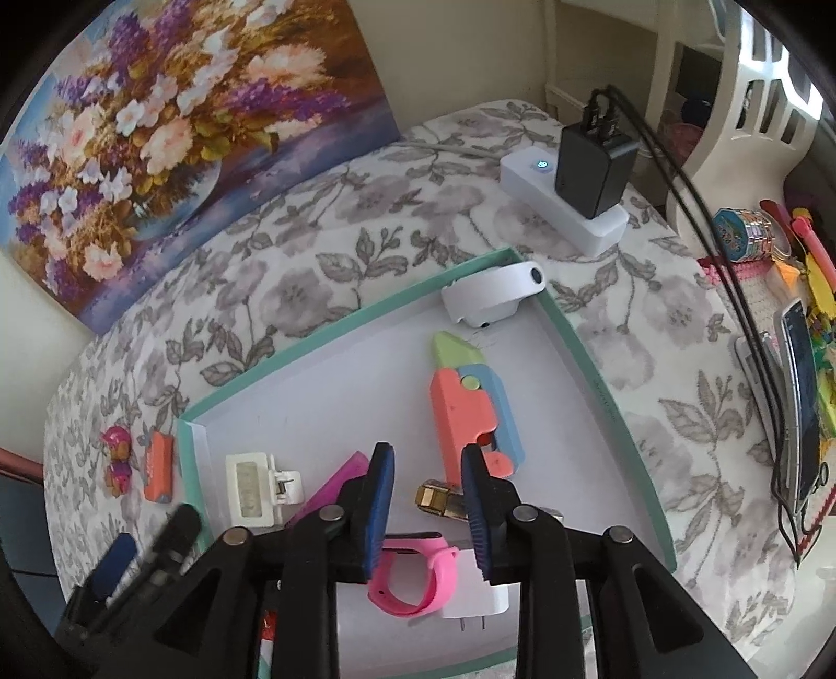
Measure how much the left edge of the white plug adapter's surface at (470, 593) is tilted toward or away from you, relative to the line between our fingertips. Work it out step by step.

Normal (right, down, forward): x=-0.16, y=-0.37, z=-0.92
Line between the fingertips: x=1.00, y=0.00, z=-0.02
Result: 8° away from me

